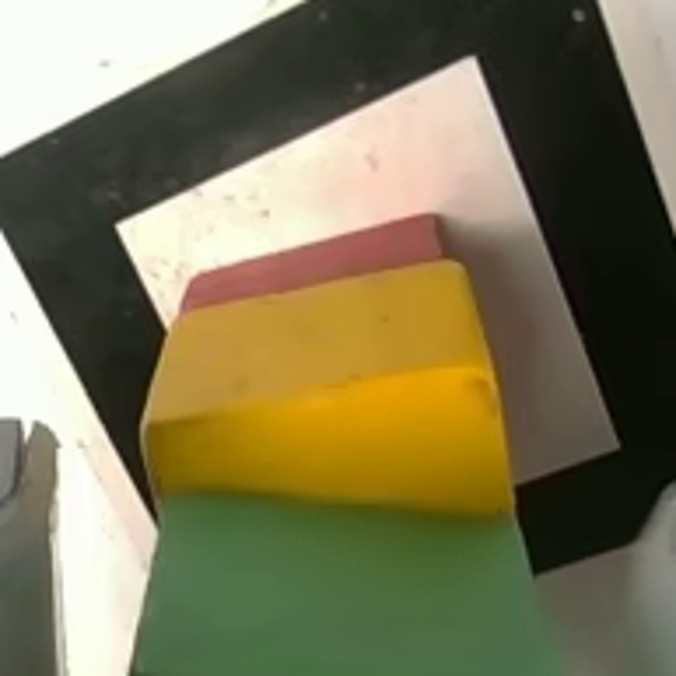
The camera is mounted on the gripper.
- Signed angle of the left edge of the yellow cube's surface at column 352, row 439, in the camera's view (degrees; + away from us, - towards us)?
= 3
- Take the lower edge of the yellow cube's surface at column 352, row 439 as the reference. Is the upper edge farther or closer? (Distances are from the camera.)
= Closer
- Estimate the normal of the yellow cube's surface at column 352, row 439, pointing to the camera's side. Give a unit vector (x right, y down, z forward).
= (-0.06, 0.11, -0.99)
